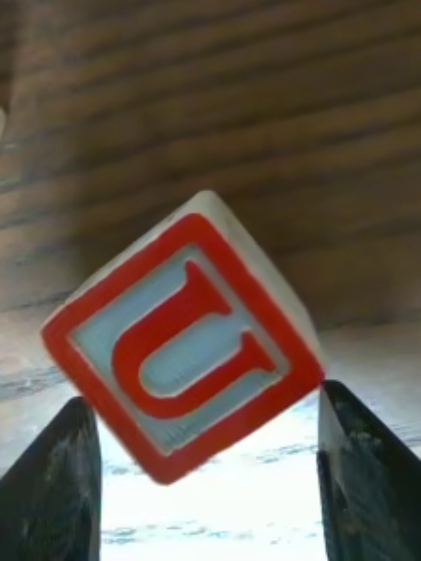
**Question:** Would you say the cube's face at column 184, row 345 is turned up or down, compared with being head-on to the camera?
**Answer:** down

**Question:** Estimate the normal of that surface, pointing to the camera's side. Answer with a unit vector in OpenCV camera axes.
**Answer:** x=-0.07, y=0.22, z=-0.97

